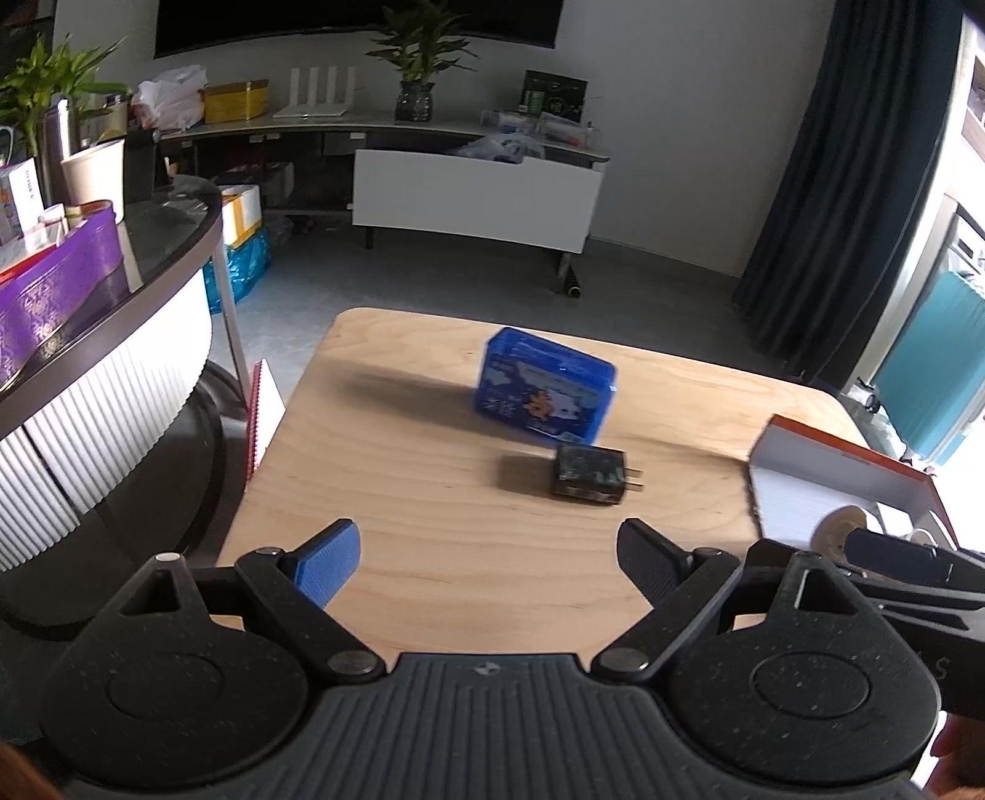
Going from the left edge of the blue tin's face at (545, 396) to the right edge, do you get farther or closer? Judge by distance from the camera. closer
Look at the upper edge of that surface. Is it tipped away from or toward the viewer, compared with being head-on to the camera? toward the viewer
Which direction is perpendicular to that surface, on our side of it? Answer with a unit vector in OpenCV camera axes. x=-0.34, y=0.50, z=-0.80
